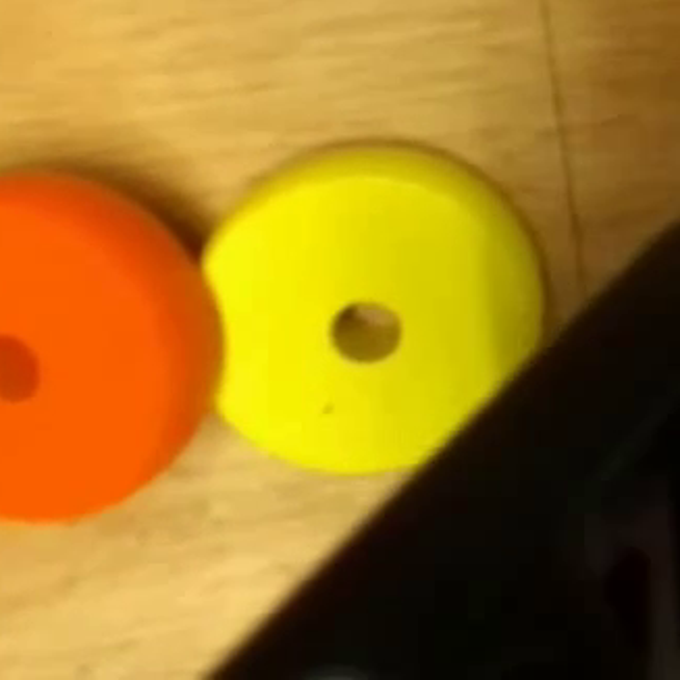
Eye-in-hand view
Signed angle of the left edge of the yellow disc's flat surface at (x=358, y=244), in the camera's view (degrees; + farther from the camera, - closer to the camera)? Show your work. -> Normal (right, down, forward): (-0.16, 0.38, -0.91)
Result: 9
